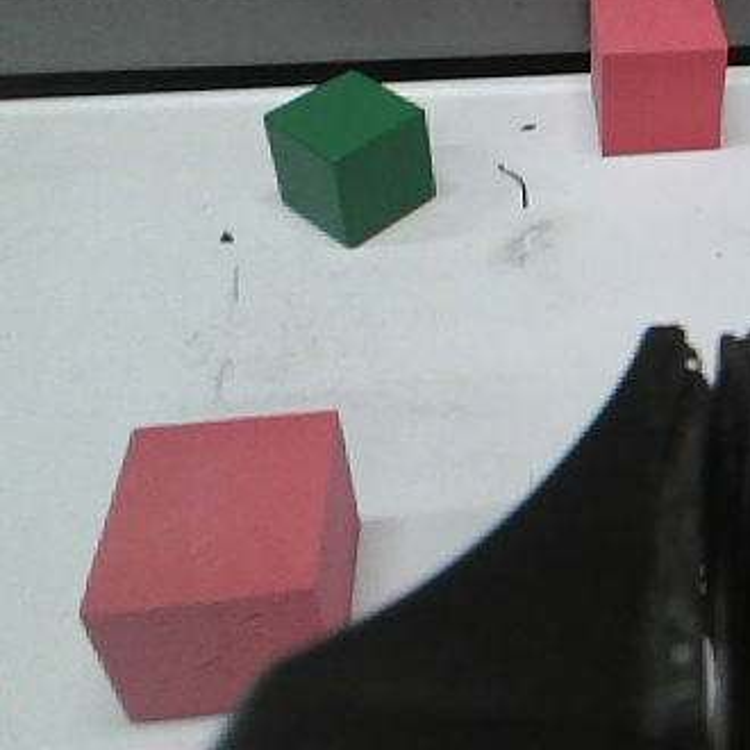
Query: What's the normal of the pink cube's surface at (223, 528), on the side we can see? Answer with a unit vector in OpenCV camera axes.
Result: (-0.13, -0.64, -0.76)
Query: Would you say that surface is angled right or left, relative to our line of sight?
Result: Left
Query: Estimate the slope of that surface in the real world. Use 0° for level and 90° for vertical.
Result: 1 degree
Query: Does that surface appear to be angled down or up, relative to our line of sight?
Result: Up
